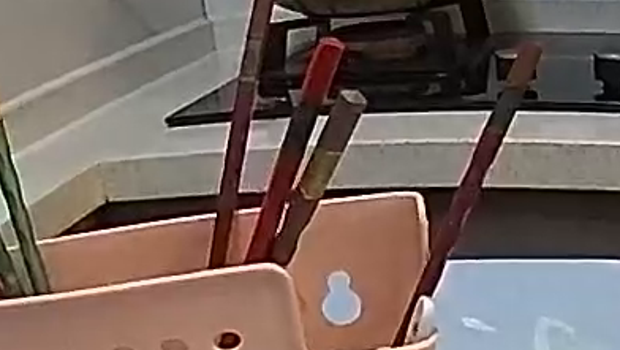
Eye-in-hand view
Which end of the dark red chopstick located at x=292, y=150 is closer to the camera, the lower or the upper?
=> upper
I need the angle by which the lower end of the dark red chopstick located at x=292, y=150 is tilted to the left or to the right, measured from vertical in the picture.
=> left by 20 degrees
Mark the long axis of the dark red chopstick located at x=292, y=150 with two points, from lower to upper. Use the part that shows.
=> x=252, y=263 and x=334, y=38
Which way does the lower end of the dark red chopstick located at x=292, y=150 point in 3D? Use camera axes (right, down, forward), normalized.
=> x=-0.32, y=0.89, z=0.32
